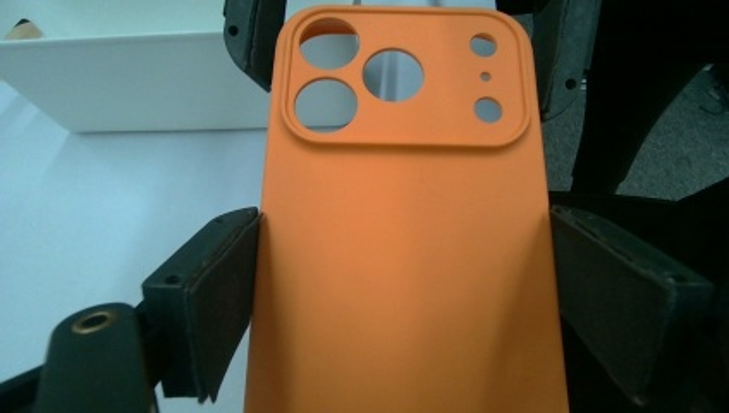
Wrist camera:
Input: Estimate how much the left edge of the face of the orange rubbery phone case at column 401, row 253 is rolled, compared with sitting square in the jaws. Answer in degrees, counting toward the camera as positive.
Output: 0
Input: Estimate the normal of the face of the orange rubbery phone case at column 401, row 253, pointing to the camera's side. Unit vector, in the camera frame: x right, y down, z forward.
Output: x=-0.01, y=-0.26, z=-0.97
